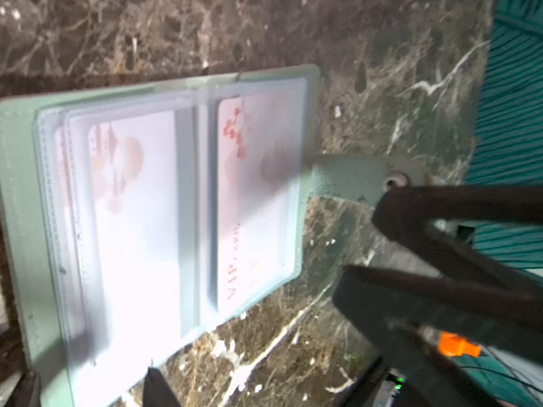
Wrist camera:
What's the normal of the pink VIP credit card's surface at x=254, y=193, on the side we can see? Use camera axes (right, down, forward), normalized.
x=0.87, y=0.18, z=-0.46
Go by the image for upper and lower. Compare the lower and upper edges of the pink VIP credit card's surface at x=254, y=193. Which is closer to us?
upper
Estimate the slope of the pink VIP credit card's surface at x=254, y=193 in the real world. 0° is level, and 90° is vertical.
1 deg
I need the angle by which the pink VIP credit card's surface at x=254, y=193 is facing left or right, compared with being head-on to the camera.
60 deg right
